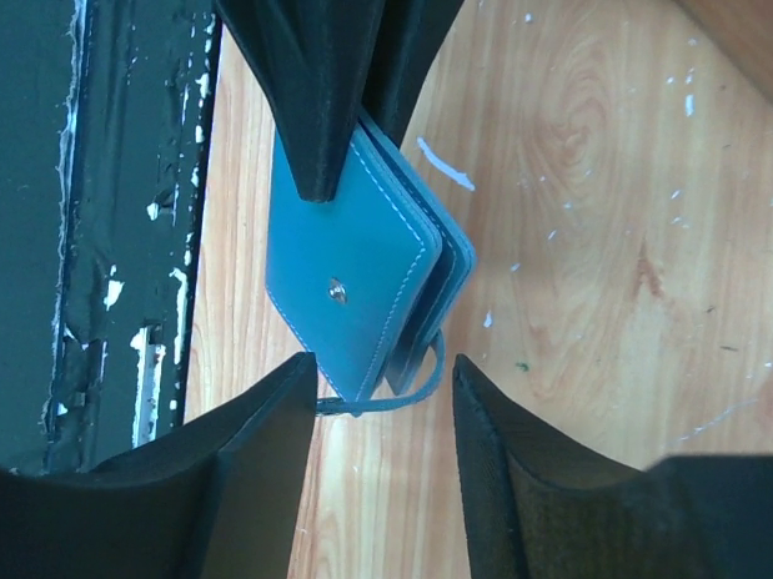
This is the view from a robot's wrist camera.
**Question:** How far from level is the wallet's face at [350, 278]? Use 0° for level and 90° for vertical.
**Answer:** 53°

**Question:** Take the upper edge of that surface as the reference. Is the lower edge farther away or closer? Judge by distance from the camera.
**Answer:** farther away

